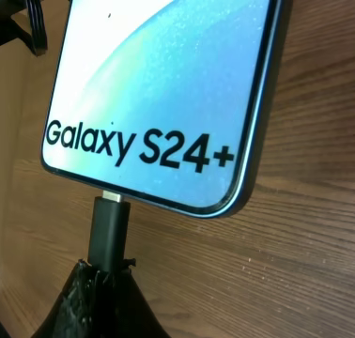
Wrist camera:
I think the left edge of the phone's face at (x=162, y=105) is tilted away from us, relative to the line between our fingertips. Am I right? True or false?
true
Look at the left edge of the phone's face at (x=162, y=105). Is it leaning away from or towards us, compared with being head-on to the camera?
away
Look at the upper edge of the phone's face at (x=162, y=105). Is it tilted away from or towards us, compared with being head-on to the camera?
away
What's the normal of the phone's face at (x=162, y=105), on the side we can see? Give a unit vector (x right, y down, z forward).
(-0.45, -0.13, -0.88)
